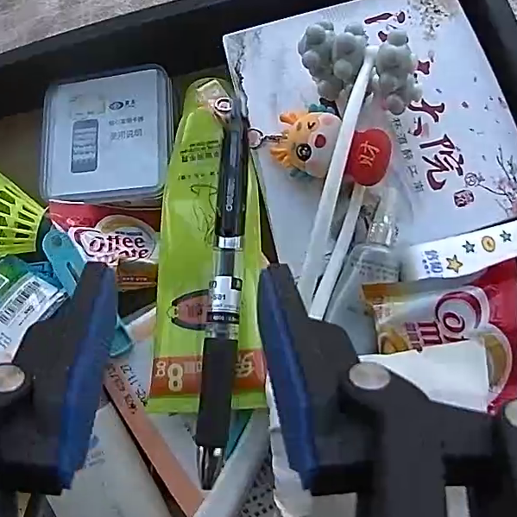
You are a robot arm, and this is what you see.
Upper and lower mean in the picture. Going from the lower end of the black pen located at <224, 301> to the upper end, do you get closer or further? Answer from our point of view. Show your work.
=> Ends: upper <237, 109>; lower <206, 490>
Axis, lower to upper (right, down, forward): [0.05, -0.96, 0.27]
Result: further
